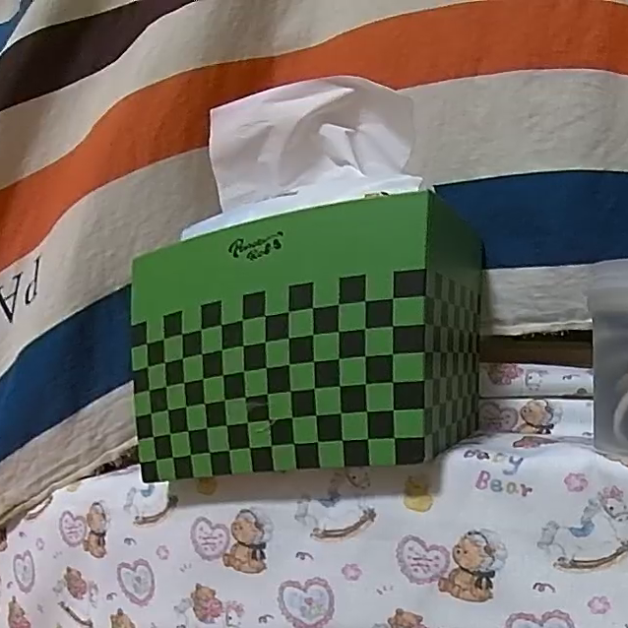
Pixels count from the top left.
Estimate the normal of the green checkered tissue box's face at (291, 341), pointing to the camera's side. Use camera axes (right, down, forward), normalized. (-0.44, -0.05, -0.90)
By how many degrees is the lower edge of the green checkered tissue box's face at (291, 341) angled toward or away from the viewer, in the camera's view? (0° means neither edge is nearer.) 0°
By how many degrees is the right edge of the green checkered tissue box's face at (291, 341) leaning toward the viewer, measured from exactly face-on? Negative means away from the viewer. 28
